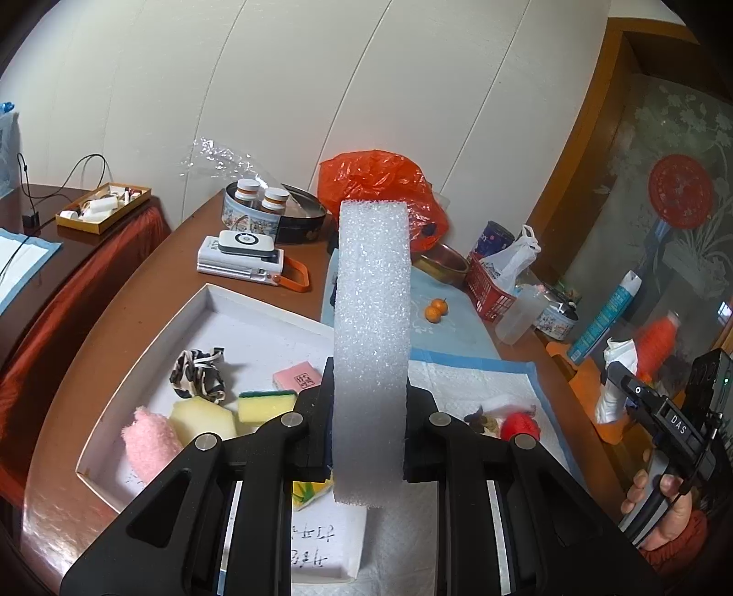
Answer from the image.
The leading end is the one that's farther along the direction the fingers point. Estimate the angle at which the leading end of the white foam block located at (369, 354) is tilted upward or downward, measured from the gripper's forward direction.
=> up by 66°
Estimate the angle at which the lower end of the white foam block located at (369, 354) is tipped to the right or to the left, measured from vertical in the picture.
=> left by 2°
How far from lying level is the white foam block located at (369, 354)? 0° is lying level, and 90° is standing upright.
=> 43°
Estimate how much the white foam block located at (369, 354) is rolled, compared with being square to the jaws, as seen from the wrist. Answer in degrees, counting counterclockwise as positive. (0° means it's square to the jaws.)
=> -2
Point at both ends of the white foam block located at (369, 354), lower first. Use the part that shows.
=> (362, 505) and (375, 200)
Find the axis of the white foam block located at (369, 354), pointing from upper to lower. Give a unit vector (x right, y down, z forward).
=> [-0.04, 0.99, -0.16]
